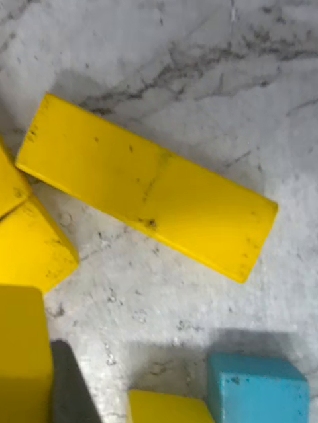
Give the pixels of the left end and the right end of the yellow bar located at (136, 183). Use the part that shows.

(31, 124) and (260, 252)

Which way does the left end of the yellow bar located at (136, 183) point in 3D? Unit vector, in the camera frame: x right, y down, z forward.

[-0.87, -0.46, -0.20]

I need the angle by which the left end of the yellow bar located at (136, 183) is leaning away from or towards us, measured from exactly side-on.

towards by 8°

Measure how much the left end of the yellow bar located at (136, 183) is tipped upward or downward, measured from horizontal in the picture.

up by 29°

